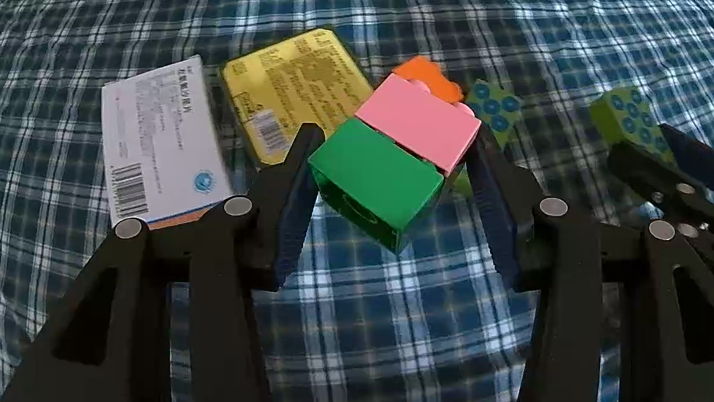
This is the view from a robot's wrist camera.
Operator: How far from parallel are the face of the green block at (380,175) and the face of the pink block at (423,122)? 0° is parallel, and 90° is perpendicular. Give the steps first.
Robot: Normal (right, down, forward): (-0.08, -0.27, -0.96)
Other normal: (-0.06, -0.29, -0.96)
Result: 2°.
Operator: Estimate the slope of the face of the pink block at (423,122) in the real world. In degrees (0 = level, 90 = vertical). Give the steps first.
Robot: Normal (right, down, forward): (-0.06, -0.29, -0.96)
Up: (0.03, -0.29, -0.96)
Result: 5°.
